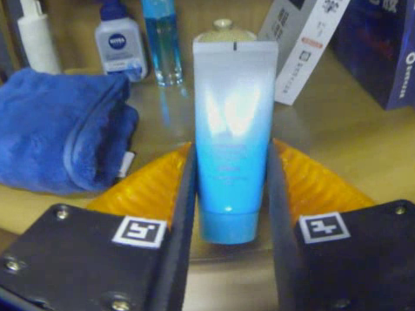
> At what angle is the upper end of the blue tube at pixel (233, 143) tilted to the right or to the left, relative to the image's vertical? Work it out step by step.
Ends: upper (237, 40); lower (229, 243)
Result: 2° right
